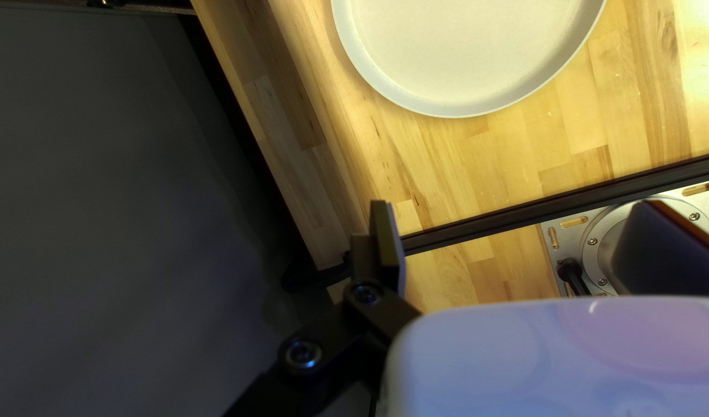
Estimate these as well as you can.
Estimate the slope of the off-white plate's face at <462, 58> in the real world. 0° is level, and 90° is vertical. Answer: 1°
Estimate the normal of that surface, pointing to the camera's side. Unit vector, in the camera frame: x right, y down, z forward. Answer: [-0.16, 0.39, -0.91]
